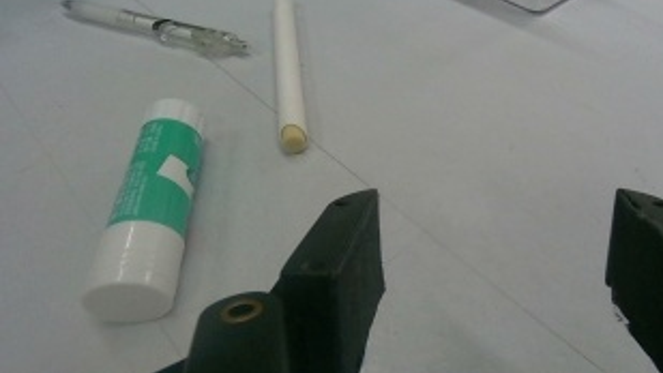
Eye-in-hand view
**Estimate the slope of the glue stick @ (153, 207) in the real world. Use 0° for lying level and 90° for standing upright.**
1°

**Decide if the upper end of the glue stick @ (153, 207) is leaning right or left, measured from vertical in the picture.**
right

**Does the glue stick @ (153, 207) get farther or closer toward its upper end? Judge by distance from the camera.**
farther

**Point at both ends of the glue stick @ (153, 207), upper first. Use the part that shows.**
(182, 100) and (124, 321)

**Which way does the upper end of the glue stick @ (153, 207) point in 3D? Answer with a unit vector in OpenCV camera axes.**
[-0.03, -0.74, 0.67]

